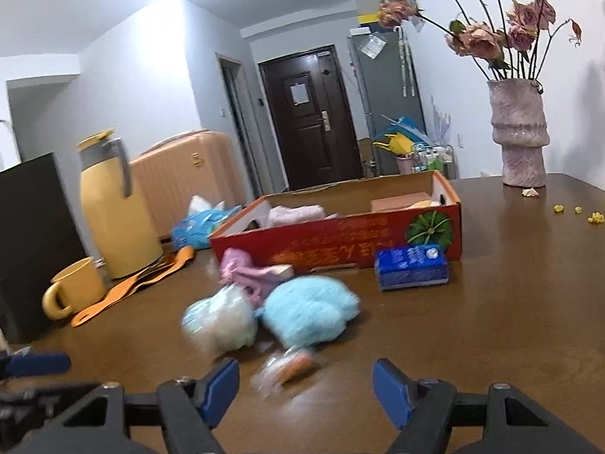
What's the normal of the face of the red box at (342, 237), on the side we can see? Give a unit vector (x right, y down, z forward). (-0.22, 0.38, -0.90)
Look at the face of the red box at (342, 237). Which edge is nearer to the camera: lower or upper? Upper.
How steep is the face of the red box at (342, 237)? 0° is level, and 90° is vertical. 87°.
